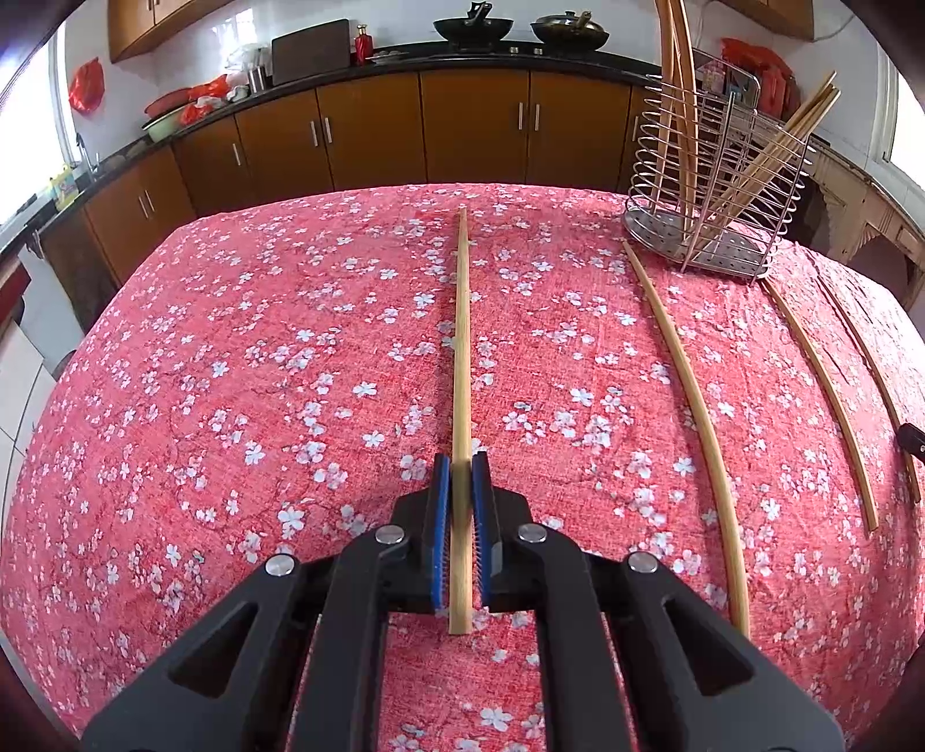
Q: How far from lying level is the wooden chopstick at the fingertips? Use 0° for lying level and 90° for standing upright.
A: 1 degree
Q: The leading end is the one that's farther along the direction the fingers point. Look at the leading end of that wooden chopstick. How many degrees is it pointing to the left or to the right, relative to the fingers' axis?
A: To the right by 1 degree
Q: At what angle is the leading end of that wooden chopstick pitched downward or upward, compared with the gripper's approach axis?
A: Upward by 36 degrees
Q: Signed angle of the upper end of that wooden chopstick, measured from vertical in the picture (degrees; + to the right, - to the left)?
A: 0
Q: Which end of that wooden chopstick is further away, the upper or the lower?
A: The upper end
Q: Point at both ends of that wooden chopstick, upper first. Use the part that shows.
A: (x=463, y=208) and (x=460, y=634)
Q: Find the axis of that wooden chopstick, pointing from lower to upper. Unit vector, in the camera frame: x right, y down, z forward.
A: (0.01, -0.78, 0.63)
